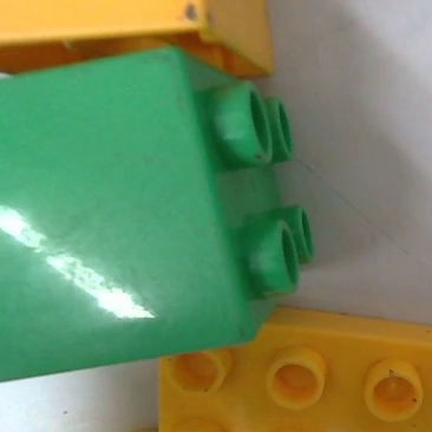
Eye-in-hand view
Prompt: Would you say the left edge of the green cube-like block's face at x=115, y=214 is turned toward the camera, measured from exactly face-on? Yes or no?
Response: No.

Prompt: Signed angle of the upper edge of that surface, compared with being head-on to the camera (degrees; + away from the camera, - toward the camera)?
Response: -10

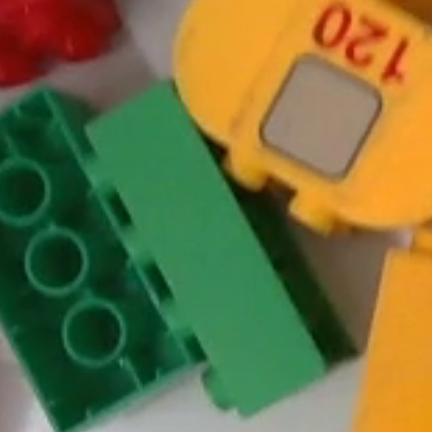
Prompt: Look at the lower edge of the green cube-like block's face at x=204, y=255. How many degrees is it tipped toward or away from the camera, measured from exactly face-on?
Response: 0°.

